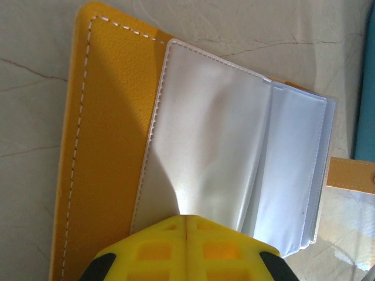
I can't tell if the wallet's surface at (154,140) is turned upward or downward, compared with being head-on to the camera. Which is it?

downward

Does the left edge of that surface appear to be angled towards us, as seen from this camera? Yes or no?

yes

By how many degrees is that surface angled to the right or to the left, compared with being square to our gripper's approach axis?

to the right by 33 deg

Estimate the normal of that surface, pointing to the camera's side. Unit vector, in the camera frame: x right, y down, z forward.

(0.55, 0.18, -0.82)

